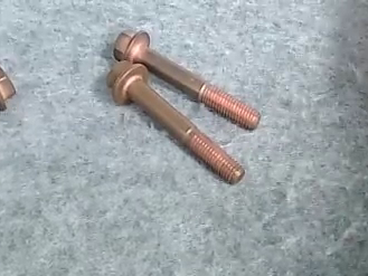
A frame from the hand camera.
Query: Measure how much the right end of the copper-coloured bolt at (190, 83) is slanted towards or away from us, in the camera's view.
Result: towards by 17°
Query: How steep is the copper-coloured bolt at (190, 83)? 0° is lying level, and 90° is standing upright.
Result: 5°
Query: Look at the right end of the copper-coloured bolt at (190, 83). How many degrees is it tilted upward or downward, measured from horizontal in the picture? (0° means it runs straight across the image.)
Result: down by 32°
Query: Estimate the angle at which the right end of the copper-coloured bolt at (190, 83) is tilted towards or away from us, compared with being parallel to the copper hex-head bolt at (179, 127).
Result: away by 9°
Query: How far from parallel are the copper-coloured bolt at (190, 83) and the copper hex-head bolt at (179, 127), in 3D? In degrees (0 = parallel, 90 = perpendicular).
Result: 12°
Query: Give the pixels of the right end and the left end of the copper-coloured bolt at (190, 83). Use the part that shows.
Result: (257, 125) and (117, 37)
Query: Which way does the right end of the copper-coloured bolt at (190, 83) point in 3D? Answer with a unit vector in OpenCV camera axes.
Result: [0.83, 0.49, -0.26]
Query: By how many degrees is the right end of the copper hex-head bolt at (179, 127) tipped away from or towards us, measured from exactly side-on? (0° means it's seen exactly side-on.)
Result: towards by 25°
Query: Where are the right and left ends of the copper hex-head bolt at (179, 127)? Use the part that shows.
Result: (240, 179) and (112, 68)
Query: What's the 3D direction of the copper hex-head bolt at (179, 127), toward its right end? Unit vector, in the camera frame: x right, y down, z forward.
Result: [0.70, 0.60, -0.39]
